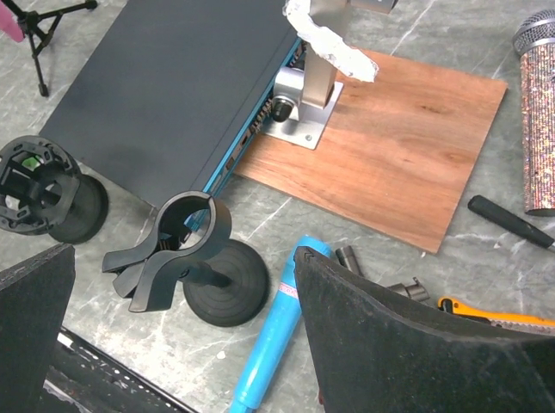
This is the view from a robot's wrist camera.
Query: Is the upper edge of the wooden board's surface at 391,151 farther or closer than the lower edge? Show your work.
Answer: Normal (right, down, forward): [-0.09, -0.25, -0.96]
Result: Farther.
